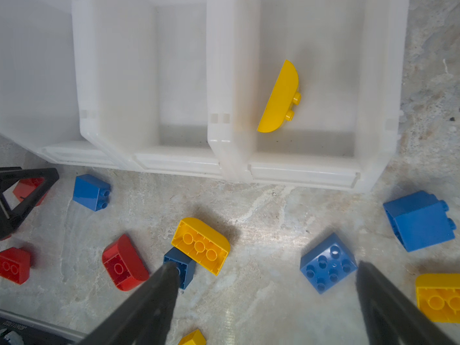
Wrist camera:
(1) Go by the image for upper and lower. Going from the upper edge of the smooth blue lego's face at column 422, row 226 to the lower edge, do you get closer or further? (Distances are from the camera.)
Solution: further
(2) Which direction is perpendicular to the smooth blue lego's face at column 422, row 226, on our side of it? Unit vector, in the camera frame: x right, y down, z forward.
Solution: x=-0.38, y=0.21, z=-0.90
